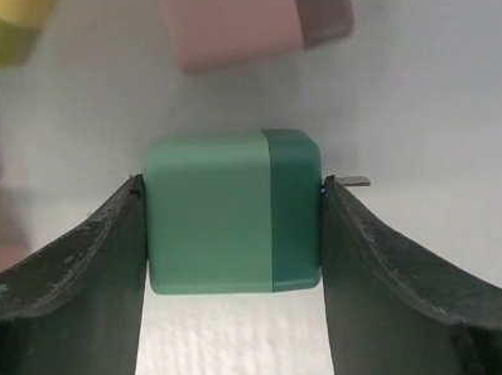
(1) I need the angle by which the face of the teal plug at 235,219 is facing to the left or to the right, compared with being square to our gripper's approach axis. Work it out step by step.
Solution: Normal (right, down, forward): [0.09, 0.24, -0.97]
Fingers: [-0.01, -0.84, 0.54]
Result: Right by 5°.
